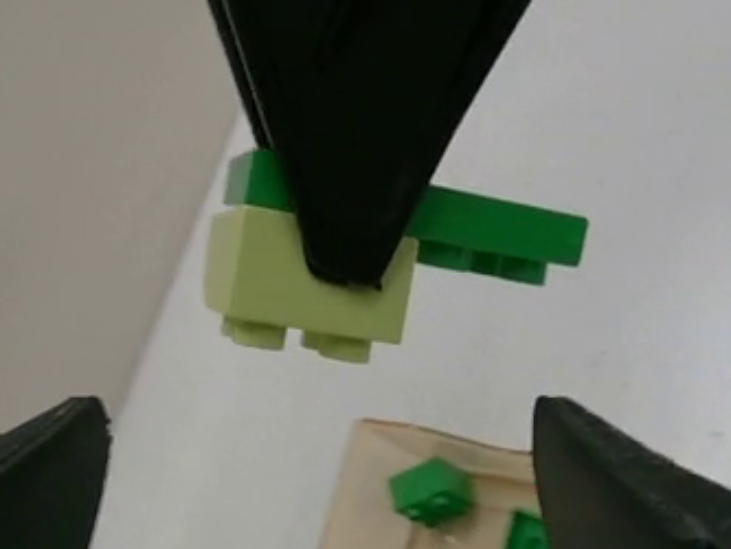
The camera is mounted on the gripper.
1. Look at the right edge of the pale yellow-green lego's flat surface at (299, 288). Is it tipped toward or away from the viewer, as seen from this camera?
away from the viewer
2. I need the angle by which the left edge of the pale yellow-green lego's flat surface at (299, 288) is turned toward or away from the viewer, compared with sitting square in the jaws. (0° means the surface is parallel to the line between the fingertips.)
toward the viewer by 13 degrees
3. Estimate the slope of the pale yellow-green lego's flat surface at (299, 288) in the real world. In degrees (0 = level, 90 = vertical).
60 degrees
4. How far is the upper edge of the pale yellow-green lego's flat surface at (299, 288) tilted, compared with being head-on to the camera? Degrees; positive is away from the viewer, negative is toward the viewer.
-6
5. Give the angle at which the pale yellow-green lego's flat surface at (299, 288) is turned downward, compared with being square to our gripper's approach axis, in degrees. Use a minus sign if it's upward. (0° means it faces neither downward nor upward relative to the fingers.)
-43
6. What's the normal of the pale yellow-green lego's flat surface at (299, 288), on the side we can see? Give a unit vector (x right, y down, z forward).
(0.24, 0.08, -0.97)
